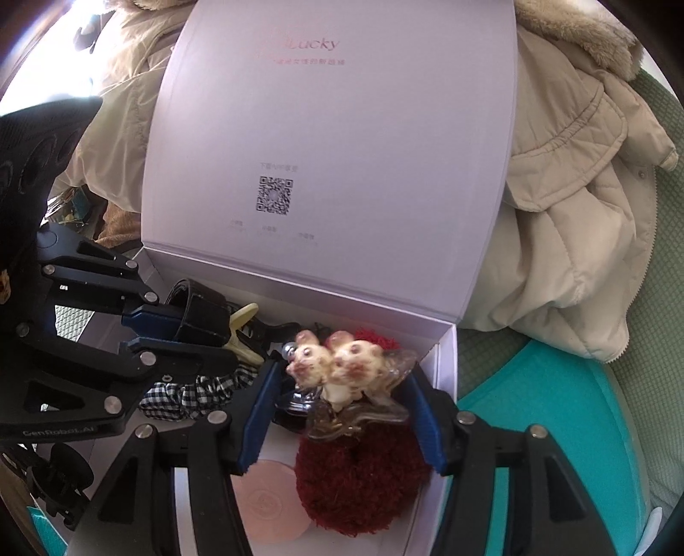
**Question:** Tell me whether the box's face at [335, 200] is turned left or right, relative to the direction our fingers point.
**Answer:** left

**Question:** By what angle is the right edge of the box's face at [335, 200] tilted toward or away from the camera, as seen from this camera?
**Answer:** toward by 12°

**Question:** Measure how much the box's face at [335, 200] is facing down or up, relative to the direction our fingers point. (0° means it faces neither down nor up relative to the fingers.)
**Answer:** down by 7°

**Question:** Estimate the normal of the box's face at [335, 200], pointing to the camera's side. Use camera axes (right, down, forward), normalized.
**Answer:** [-0.18, 0.30, -0.94]

